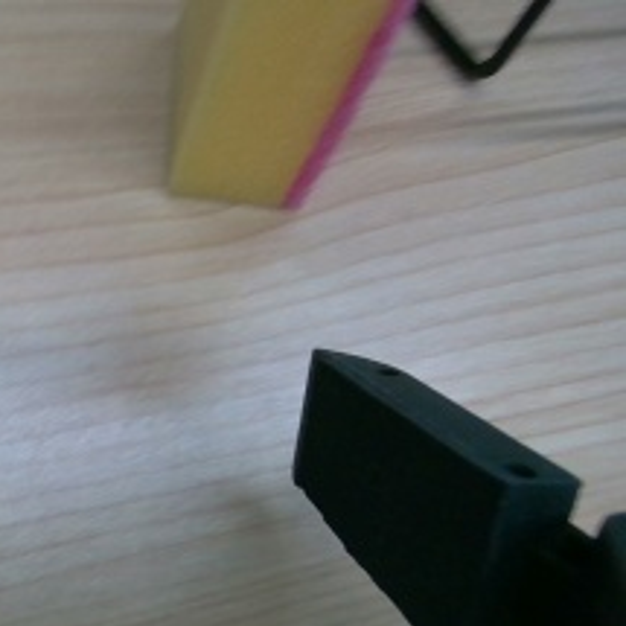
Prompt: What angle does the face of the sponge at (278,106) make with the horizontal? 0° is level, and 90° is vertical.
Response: 90 deg

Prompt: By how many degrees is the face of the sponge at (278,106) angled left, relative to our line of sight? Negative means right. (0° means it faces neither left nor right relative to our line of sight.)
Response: -6

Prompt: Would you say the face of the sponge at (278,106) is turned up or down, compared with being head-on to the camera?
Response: down

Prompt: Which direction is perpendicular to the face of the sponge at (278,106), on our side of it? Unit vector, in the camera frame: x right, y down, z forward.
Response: x=0.08, y=0.82, z=-0.57

